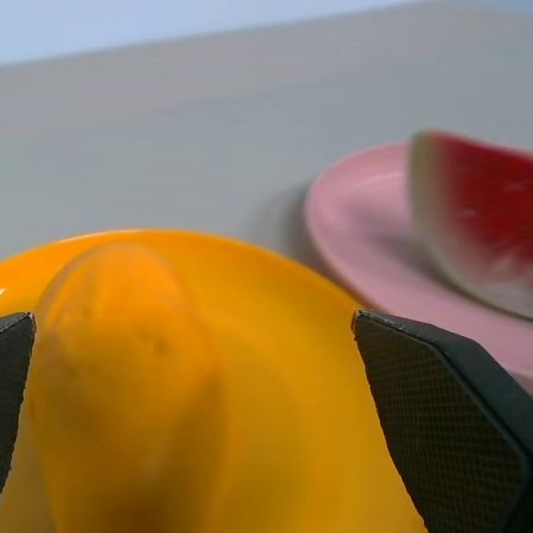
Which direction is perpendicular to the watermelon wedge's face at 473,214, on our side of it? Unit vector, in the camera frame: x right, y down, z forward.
[-0.39, 0.17, -0.90]
